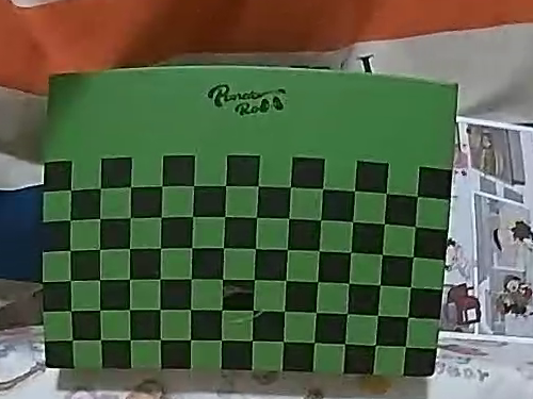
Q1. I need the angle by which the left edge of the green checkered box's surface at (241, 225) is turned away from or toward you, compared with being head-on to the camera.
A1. 2 degrees away from me

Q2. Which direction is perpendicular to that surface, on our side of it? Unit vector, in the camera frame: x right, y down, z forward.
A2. [-0.01, -0.02, -1.00]

